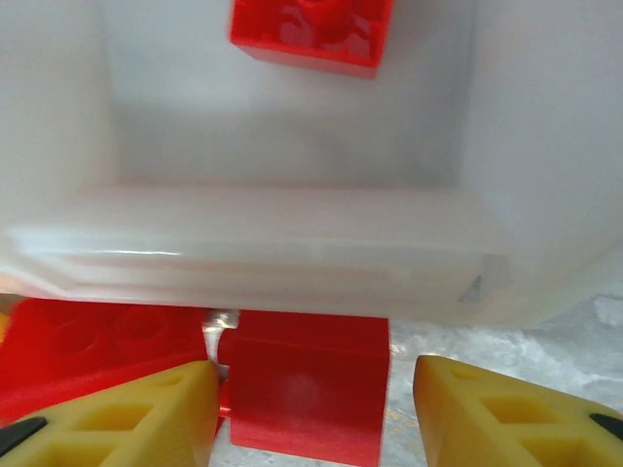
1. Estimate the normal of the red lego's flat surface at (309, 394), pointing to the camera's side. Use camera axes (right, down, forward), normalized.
[-0.18, 0.28, -0.94]
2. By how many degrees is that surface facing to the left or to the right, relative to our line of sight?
left by 13 deg
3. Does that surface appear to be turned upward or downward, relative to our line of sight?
down
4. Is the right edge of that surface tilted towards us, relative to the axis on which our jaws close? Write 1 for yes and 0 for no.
1
